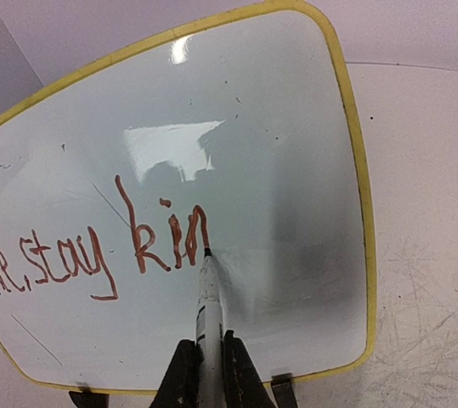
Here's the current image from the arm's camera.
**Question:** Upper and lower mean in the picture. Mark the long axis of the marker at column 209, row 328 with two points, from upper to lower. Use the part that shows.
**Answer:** column 208, row 248 and column 211, row 407

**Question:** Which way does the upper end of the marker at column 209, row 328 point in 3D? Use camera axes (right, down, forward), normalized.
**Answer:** (-0.07, -0.25, 0.96)

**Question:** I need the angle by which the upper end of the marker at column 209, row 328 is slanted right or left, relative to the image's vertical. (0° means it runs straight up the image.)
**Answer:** 1 degree left.

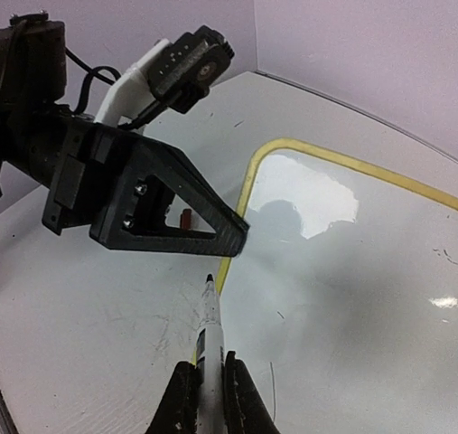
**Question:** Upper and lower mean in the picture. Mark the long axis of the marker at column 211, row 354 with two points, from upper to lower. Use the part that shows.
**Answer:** column 211, row 274 and column 210, row 433

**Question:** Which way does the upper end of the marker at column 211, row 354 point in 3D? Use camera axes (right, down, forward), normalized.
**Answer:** (-0.05, -0.38, 0.92)

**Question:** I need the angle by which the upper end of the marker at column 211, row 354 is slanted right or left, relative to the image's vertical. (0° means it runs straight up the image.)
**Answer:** 0 degrees.

